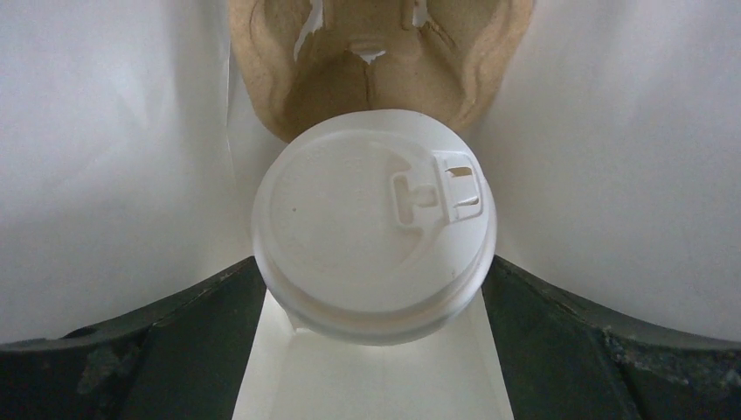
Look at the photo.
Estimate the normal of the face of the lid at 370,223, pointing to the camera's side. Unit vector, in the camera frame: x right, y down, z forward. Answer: [-0.07, -0.30, -0.95]
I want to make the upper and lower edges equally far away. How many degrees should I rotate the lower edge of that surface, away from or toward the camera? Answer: Turn it 16 degrees away from the camera
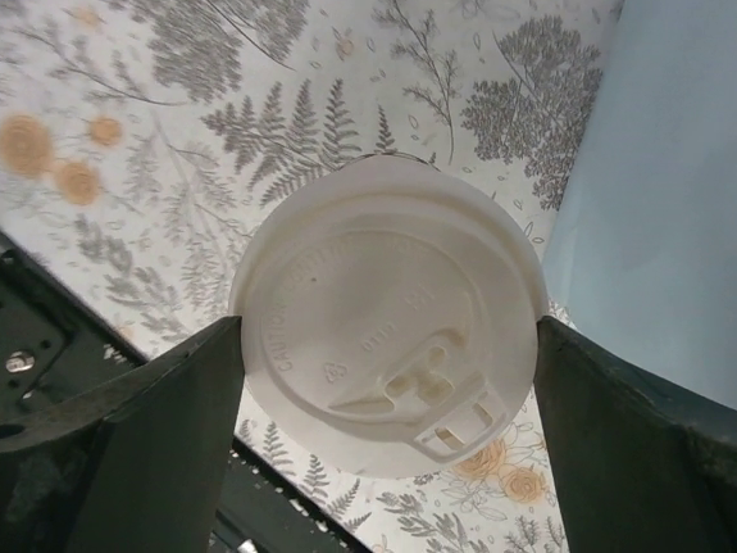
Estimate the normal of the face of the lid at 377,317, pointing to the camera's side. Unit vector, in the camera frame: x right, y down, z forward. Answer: [-0.07, 0.32, -0.95]
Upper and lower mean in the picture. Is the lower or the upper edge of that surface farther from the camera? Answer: Lower
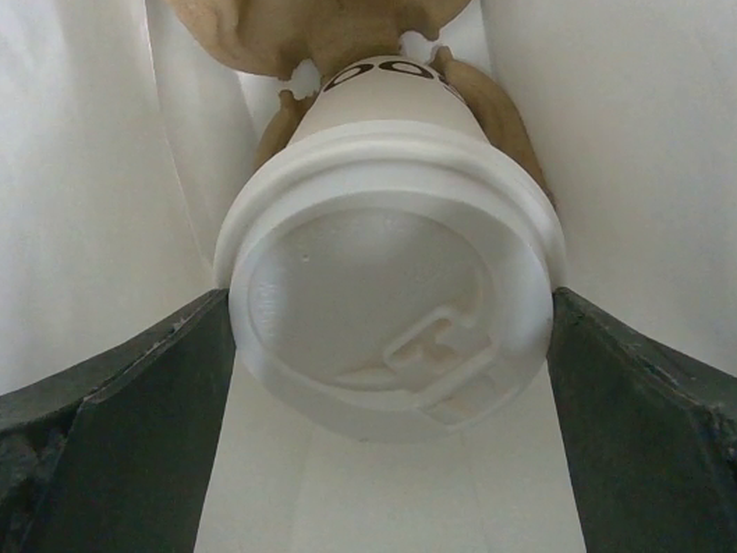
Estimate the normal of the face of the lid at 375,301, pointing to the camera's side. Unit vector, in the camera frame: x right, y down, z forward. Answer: [-0.06, 0.50, -0.86]
